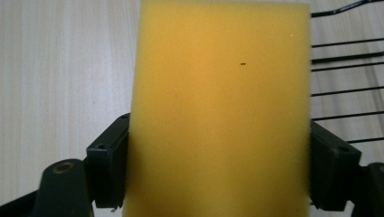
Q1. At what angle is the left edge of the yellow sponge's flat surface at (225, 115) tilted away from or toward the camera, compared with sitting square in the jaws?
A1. Away by 1°

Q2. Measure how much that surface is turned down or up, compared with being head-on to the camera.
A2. 0°

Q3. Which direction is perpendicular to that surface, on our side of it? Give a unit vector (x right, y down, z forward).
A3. x=-0.01, y=-0.04, z=-1.00

